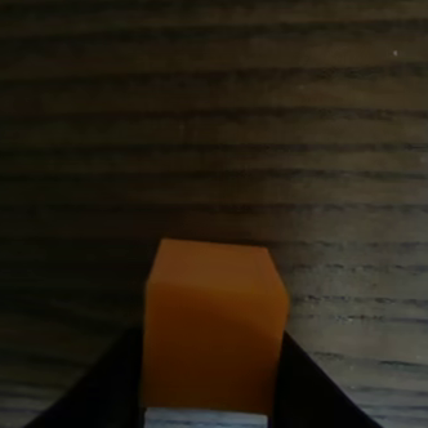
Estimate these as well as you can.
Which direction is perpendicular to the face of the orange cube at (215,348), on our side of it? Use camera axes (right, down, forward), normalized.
[0.06, 0.20, -0.98]

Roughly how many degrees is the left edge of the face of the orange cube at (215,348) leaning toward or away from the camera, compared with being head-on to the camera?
toward the camera by 4 degrees

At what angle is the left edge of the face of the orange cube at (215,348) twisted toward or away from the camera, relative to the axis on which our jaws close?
toward the camera by 5 degrees

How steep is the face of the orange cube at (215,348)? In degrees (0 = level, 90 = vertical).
2 degrees

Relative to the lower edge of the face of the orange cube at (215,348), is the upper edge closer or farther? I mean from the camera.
closer

